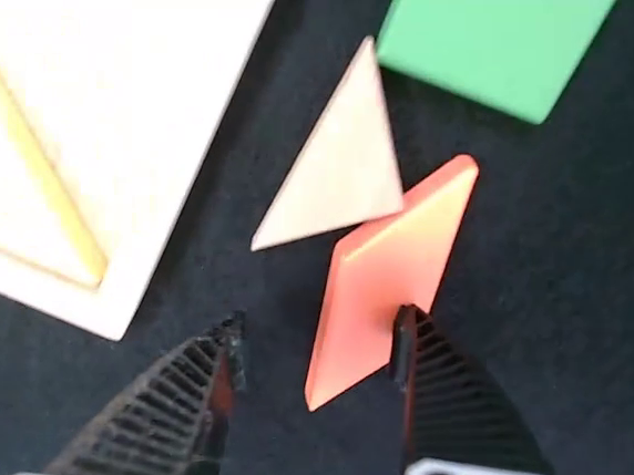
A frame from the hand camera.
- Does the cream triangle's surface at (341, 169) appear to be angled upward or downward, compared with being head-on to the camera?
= Down.
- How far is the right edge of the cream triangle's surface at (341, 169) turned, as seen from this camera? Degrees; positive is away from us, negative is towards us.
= 4
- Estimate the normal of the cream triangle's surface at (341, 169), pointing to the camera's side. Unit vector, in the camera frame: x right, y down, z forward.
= [0.01, 0.39, -0.92]
